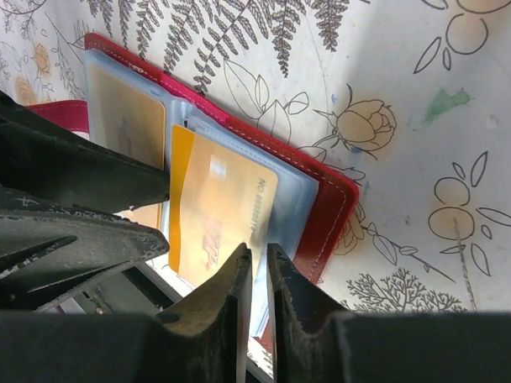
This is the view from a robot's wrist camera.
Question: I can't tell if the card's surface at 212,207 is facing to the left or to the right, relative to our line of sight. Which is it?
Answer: To the left

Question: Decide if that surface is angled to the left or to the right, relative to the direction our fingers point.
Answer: To the left

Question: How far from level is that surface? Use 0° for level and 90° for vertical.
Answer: 3°

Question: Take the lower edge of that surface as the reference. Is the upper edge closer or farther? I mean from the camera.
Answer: Closer

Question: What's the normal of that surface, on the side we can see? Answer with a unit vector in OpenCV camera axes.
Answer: [-0.60, 0.34, -0.72]

